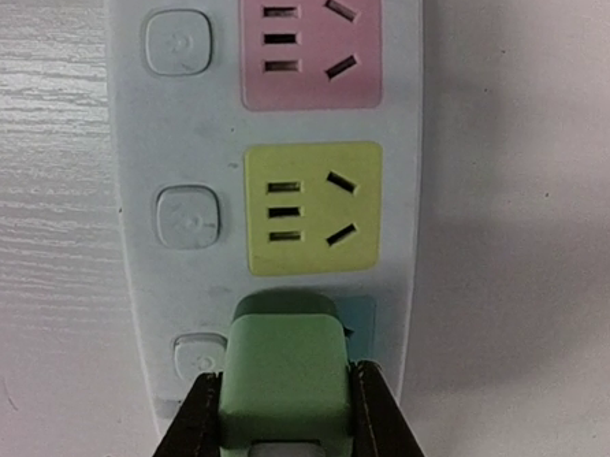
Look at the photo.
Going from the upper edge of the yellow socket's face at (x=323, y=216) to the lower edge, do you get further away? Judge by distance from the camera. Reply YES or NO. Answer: YES
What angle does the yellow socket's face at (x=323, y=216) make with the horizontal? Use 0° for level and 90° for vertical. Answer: 1°
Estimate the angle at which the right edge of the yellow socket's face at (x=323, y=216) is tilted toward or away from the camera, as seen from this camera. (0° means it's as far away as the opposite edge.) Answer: away from the camera by 11°
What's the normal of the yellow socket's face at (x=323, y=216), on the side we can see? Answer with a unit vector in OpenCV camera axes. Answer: x=0.15, y=0.33, z=-0.93
